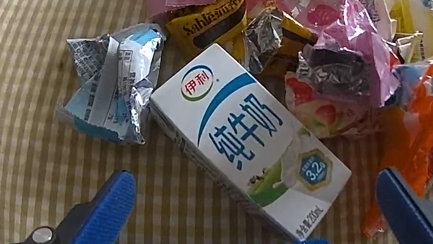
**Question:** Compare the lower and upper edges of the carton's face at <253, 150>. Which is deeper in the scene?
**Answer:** Upper.

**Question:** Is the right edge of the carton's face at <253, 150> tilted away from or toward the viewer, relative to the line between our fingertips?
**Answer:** Away.

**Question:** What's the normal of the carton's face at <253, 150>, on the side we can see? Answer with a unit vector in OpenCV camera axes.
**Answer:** (0.15, -0.27, -0.95)

